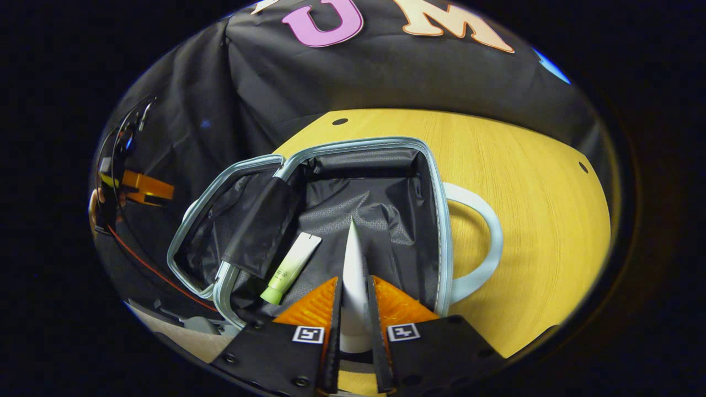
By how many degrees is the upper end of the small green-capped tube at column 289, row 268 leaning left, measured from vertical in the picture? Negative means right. -33
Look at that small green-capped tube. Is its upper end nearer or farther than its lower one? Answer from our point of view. farther
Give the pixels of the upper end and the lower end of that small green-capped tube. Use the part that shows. column 312, row 233 and column 268, row 302
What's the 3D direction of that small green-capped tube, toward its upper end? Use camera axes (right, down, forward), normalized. (0.35, -0.67, 0.66)
